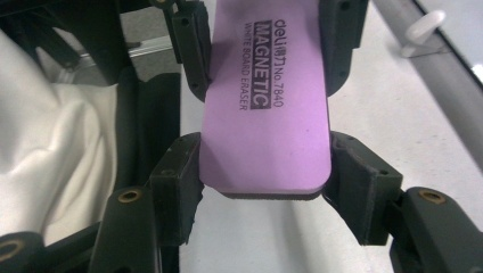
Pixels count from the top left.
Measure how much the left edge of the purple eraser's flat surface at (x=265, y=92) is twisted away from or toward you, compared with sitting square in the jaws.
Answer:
11° away
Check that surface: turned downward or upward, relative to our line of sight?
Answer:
up
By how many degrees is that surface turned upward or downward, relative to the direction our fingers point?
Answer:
38° up
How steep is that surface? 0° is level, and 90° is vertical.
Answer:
8°
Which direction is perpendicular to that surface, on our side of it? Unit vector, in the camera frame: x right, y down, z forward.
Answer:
[-0.19, -0.33, -0.92]
